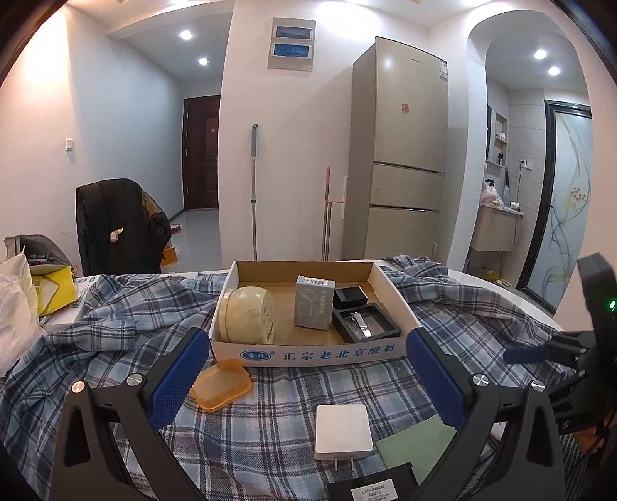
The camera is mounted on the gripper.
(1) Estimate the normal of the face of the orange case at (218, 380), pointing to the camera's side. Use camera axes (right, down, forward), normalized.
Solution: (0.12, -0.91, -0.40)
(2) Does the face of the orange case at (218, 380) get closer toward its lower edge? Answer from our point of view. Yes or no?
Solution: yes
